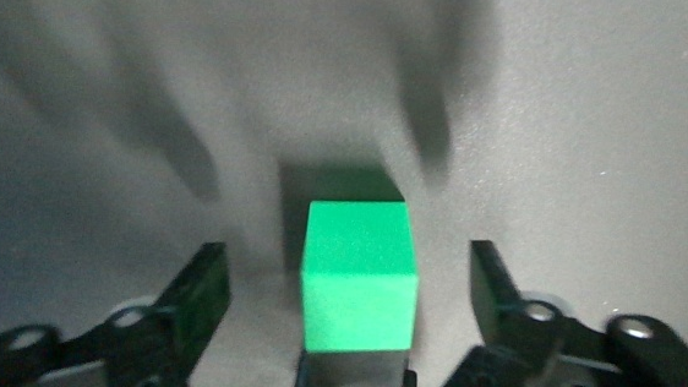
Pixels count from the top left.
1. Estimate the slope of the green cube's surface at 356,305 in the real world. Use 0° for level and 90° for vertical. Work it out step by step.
Normal (right, down, forward): (-0.03, 0.58, -0.82)
Up: (-0.04, 0.63, -0.78)
Result: 4 deg.
